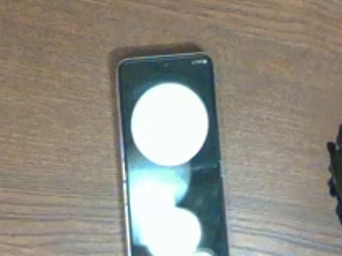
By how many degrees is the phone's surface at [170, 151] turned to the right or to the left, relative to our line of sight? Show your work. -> Normal (right, down, forward): (0.31, 0.15, -0.94)
Result: 18° to the right
